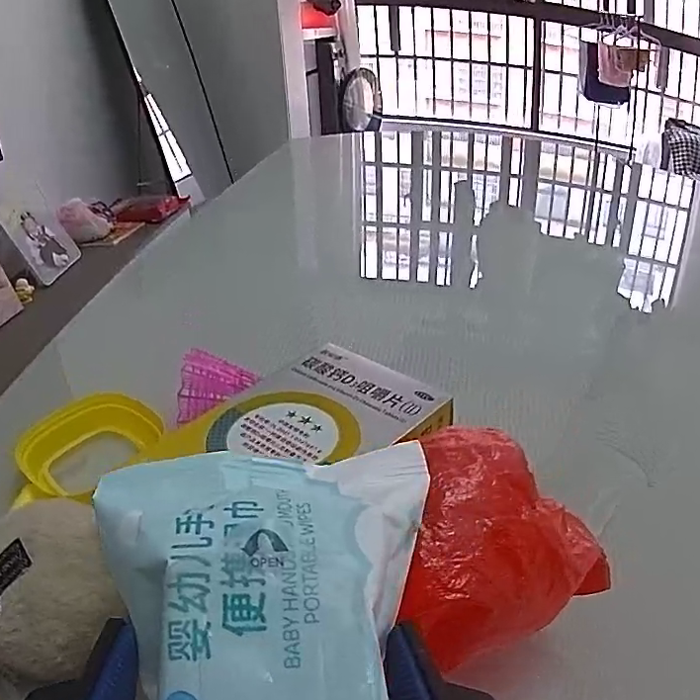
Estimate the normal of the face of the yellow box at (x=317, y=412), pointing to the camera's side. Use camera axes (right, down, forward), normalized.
[-0.03, -0.86, -0.51]
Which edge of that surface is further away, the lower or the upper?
upper
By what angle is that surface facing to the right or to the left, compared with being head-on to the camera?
6 degrees left
